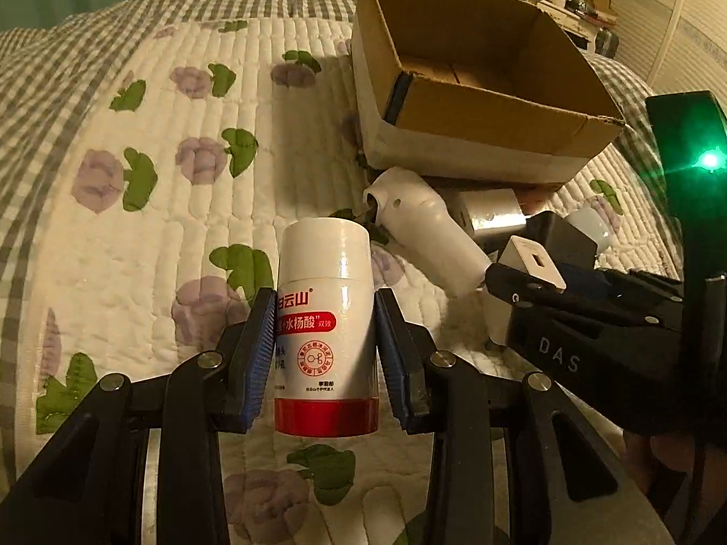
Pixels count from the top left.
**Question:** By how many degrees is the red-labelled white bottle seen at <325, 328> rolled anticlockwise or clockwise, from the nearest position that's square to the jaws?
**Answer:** Anticlockwise by 3°

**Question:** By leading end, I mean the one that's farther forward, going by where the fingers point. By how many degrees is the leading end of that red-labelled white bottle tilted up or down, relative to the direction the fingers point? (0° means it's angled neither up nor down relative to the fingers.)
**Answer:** Up by 49°

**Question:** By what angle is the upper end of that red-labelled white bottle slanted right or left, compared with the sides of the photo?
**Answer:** Left by 2°

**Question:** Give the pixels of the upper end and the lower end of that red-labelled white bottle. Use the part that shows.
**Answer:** <321, 218> and <329, 437>

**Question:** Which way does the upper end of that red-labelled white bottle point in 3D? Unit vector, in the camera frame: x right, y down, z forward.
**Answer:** [-0.08, -0.96, 0.25]

